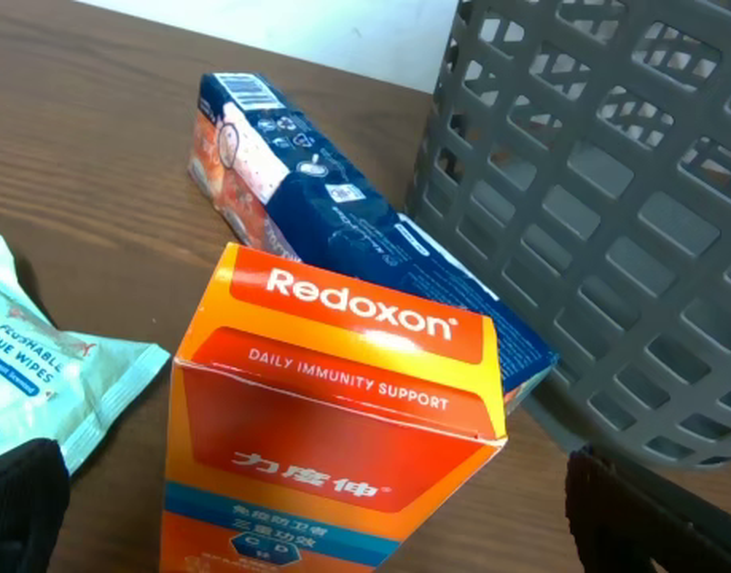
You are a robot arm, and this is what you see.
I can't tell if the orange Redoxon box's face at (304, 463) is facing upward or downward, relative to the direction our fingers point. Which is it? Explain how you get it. Normal (right, down, forward): x=-0.08, y=0.67, z=-0.74
Fingers: x=-0.08, y=-0.44, z=0.89
Result: Down
